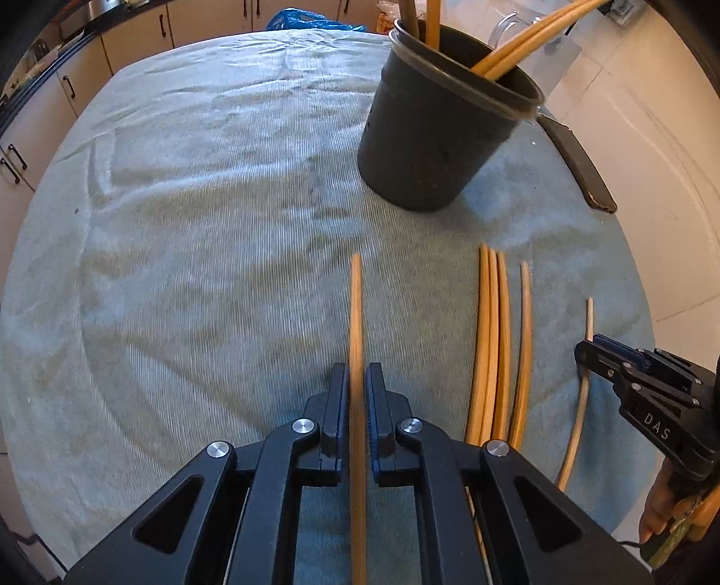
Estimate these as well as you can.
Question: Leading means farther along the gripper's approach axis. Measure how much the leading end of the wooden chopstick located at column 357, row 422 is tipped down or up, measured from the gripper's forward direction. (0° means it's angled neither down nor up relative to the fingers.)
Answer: Up by 56°.

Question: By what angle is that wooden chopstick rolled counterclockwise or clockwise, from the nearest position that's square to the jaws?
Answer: Counterclockwise by 1°.

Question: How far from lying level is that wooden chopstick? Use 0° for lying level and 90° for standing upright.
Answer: 1°.

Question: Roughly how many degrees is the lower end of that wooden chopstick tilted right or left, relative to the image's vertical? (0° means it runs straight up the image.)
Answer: Right by 1°.

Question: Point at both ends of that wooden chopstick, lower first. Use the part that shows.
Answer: column 359, row 584 and column 355, row 254

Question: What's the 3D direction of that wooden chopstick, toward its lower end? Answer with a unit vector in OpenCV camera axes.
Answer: (0.01, 0.94, -0.35)

